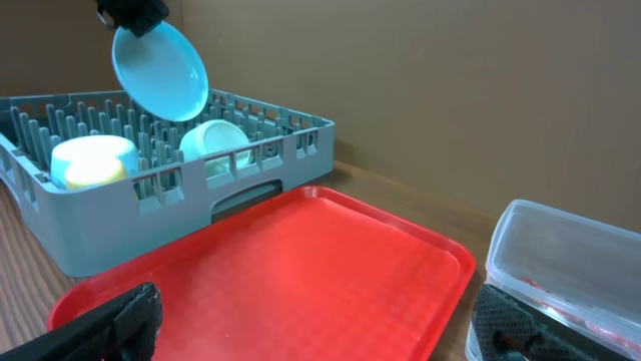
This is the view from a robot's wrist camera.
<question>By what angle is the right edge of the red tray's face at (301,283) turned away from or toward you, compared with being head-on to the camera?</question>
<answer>5° away from me</answer>
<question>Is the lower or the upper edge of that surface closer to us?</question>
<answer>the lower edge</answer>
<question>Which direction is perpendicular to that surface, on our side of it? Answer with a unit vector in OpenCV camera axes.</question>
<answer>[0.09, -0.91, -0.41]</answer>
